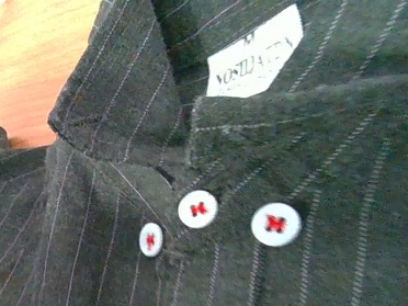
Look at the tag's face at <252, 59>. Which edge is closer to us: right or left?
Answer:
right
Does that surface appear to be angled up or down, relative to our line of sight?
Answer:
up
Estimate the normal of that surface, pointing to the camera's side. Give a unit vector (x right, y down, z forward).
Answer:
(-0.61, -0.40, -0.69)
